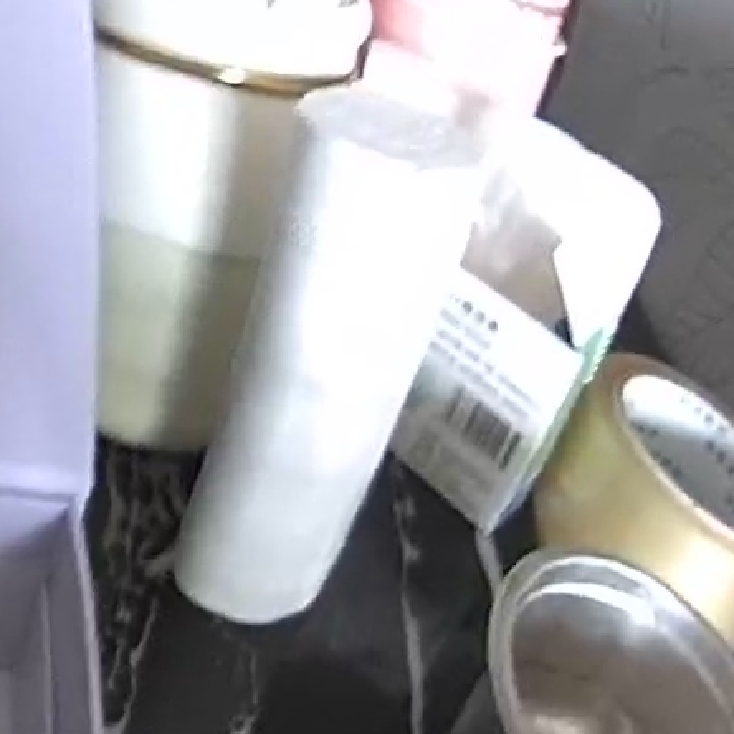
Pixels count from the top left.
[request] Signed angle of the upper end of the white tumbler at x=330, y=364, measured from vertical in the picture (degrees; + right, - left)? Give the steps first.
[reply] Ends: upper x=406, y=100; lower x=227, y=619
Result: 19
